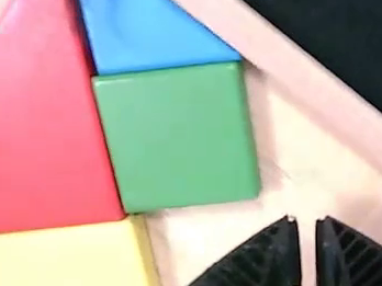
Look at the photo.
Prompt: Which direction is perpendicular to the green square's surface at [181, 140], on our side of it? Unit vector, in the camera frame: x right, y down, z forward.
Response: x=-0.26, y=0.25, z=-0.93

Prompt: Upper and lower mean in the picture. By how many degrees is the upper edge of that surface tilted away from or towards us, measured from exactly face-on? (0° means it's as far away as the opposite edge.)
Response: towards by 15 degrees

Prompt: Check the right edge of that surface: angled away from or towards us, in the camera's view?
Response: towards

